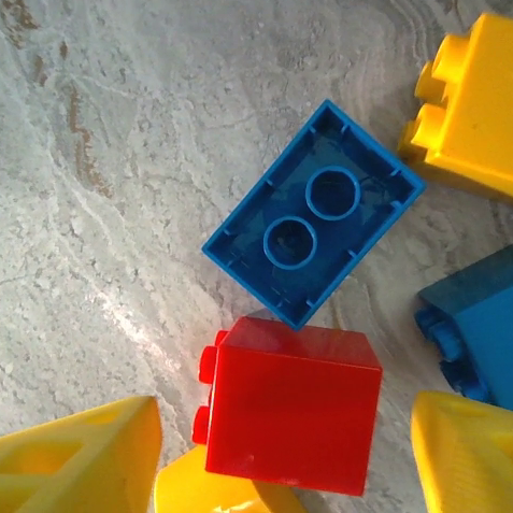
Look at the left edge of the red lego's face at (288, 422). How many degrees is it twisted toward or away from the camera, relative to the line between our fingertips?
Away by 3 deg

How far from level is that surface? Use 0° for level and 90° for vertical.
2 deg

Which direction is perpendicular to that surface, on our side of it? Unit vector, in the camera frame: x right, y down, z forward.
[-0.12, 0.04, -0.99]

